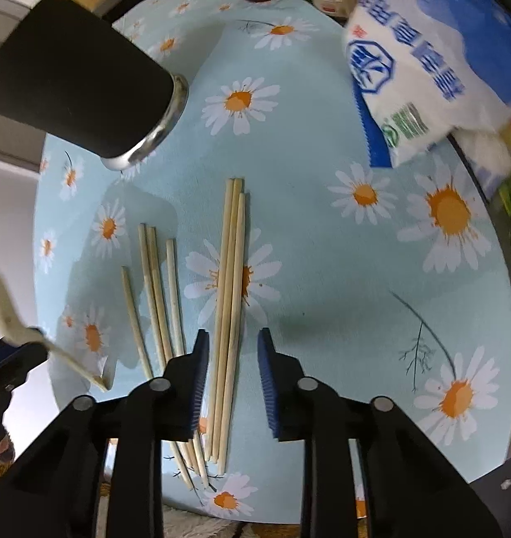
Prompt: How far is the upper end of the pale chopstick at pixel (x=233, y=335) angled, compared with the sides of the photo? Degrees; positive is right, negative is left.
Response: 4

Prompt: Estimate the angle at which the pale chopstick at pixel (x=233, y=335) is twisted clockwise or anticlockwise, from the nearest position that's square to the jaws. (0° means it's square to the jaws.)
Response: Clockwise by 4 degrees

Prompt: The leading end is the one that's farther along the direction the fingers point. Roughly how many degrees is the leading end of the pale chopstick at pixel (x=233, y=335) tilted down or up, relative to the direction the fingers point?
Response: Up by 73 degrees

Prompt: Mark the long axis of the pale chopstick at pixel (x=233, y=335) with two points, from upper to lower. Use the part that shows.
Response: (x=243, y=193) and (x=221, y=474)

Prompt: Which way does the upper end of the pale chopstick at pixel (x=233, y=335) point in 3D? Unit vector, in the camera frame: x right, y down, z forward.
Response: [0.07, -1.00, 0.06]

